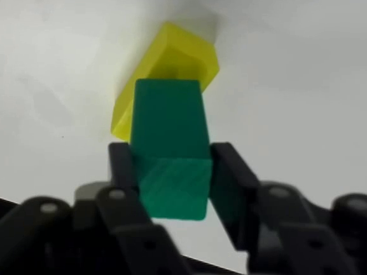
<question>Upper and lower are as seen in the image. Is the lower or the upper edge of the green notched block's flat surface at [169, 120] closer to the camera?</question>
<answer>the lower edge</answer>
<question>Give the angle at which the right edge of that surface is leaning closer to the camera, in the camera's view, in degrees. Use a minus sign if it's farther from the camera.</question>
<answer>-5</answer>
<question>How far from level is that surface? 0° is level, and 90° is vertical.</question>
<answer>90 deg</answer>
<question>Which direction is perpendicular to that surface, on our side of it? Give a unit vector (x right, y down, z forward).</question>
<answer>(0.07, -0.81, -0.58)</answer>
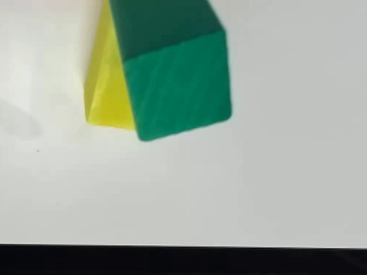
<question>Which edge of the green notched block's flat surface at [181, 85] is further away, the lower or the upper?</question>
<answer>the lower edge</answer>
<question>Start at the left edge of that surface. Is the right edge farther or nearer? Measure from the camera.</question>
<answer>farther</answer>
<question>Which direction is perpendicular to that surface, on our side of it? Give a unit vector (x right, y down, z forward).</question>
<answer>(0.17, 0.52, -0.84)</answer>
